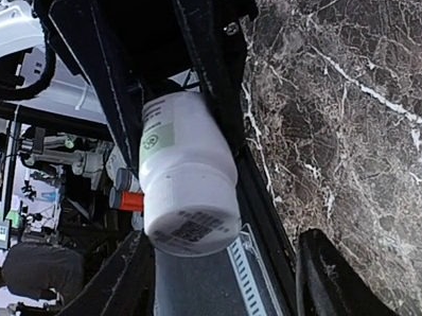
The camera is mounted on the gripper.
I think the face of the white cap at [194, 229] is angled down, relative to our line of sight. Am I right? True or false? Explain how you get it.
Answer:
Normal (right, down, forward): [0.14, 0.67, -0.73]
Result: True.
